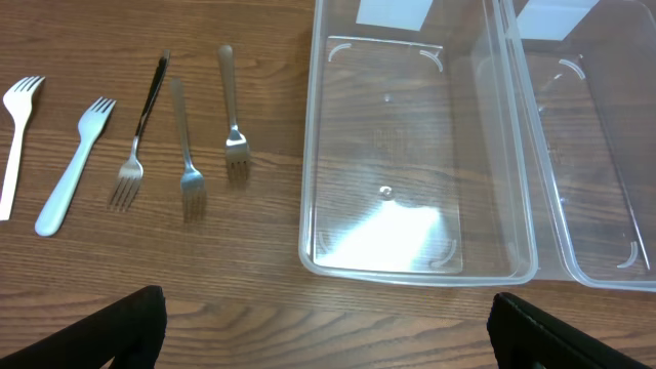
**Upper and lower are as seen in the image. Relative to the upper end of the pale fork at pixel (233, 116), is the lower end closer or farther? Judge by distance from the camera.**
Closer

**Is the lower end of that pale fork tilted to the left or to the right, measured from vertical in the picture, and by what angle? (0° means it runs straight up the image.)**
7° right

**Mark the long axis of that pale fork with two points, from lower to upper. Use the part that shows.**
(240, 180) and (224, 45)

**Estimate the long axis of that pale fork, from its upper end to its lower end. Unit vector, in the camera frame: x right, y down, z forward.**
(0.20, 0.92, -0.34)

